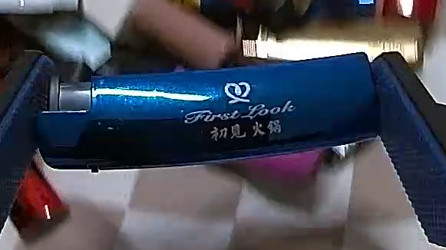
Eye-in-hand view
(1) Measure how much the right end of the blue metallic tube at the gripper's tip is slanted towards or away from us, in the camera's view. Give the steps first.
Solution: Ends: right [376, 93]; left [36, 128]
Axis, left to right (right, down, forward): (0.99, -0.11, 0.12)
Result: Away by 6 deg
